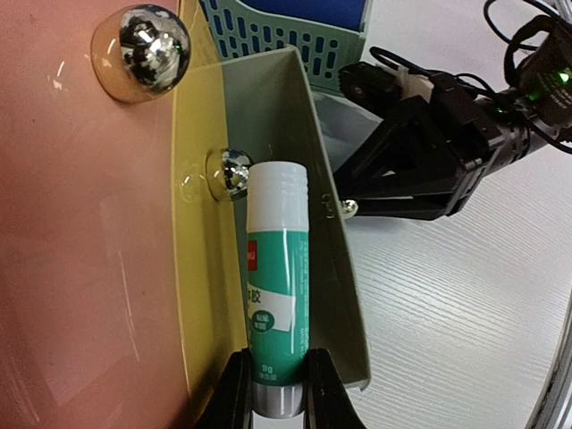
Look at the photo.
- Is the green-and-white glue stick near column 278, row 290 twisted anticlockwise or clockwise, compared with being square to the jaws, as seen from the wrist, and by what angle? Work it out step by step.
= Ends: upper column 276, row 162; lower column 281, row 417
Axis, lower to upper (right, down, forward): (-0.02, -0.99, 0.12)
Fingers: (-0.02, -0.44, 0.90)
Result: 1 degree anticlockwise.
